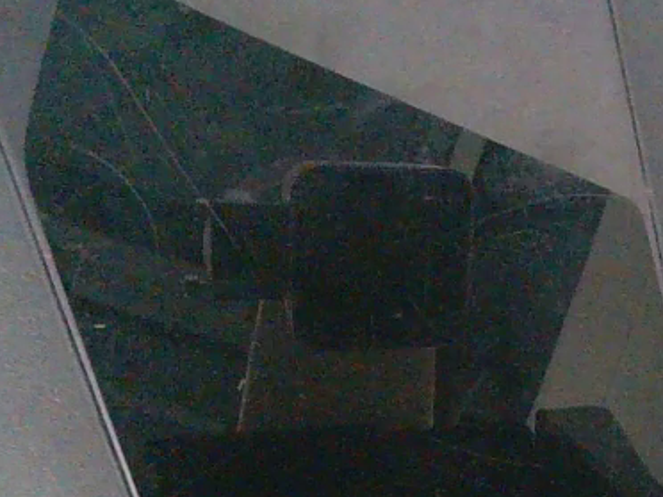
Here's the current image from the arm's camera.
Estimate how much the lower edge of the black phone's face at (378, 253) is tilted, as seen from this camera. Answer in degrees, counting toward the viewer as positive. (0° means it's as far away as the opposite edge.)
1
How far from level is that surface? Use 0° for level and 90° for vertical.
2°
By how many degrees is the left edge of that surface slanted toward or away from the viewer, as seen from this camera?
0°
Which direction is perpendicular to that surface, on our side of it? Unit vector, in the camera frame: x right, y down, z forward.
(-0.06, -0.03, -1.00)
